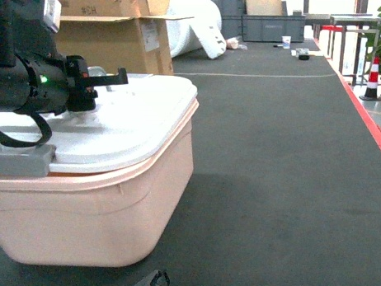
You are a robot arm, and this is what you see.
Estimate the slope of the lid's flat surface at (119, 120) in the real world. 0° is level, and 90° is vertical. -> 2°
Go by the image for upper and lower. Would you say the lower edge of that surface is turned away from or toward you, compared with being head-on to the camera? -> toward
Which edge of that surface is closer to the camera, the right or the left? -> right
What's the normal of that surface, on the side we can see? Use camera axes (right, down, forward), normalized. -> [-0.08, -0.93, -0.37]
